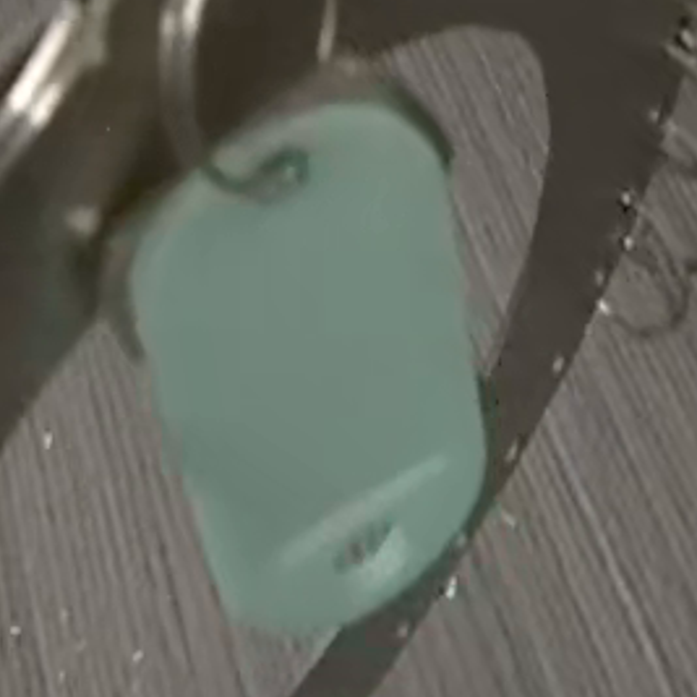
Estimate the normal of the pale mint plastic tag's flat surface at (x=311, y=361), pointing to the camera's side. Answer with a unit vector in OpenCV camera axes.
(0.41, 0.52, -0.75)
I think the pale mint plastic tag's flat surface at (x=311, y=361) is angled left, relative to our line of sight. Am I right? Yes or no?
no
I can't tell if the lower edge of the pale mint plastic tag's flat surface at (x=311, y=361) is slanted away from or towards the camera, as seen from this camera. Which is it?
away
